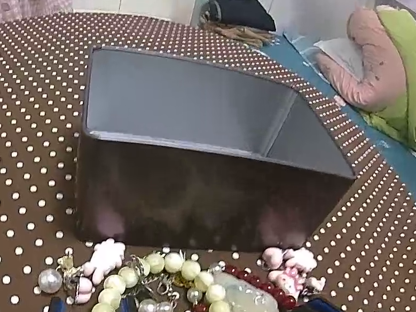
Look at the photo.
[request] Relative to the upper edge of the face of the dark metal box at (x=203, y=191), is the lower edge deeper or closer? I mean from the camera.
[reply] deeper
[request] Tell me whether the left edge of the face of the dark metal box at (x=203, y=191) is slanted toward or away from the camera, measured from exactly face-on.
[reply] toward
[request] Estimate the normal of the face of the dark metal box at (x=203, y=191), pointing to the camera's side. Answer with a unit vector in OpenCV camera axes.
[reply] [0.21, 0.64, -0.74]
